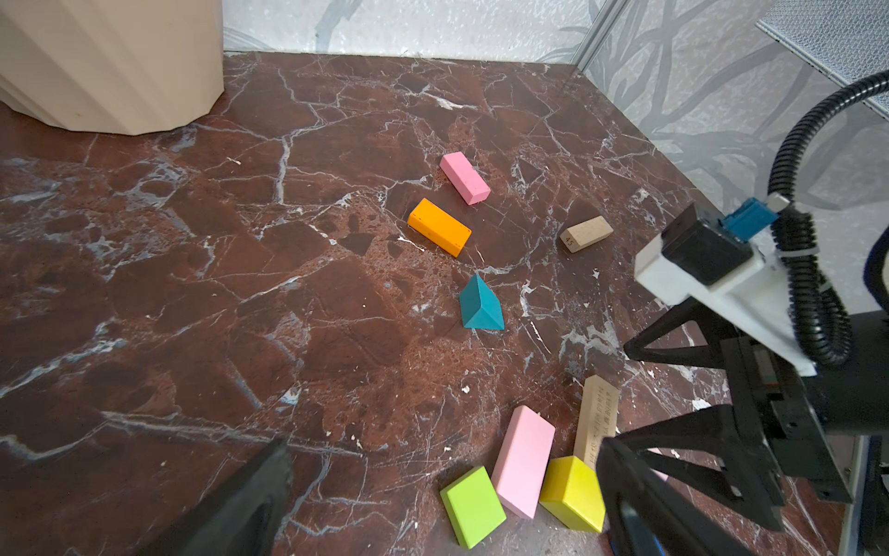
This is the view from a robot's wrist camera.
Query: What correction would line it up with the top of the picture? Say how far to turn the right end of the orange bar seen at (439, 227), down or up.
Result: turn it up by 36 degrees
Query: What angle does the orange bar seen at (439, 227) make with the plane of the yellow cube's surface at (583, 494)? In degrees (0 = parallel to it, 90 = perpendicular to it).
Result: 1 degree
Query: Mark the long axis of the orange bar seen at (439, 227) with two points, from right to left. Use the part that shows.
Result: (464, 245) and (413, 208)
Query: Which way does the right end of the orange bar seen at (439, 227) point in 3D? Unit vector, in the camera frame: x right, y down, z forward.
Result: x=0.83, y=0.56, z=-0.01
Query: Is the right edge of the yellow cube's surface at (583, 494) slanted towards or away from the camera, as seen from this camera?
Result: away from the camera
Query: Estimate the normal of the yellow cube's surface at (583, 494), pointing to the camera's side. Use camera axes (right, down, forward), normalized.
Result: x=0.33, y=-0.53, z=-0.78
